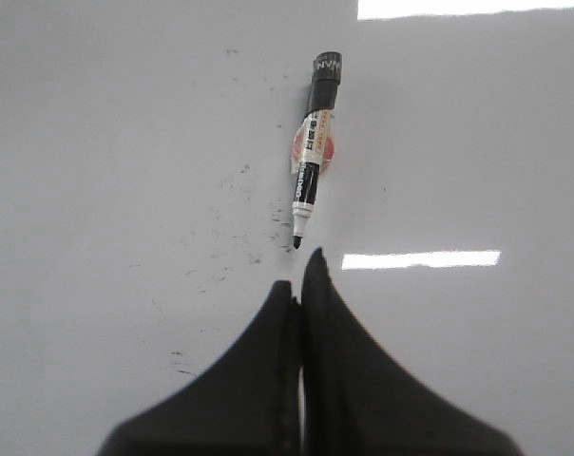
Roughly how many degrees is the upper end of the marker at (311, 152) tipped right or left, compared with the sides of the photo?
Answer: 10° right.
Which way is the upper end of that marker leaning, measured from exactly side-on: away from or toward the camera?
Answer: Away.
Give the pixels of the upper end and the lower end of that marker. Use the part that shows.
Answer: (328, 51) and (295, 248)
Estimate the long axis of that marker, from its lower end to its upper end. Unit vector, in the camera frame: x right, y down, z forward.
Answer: x=0.17, y=-0.98, z=0.09
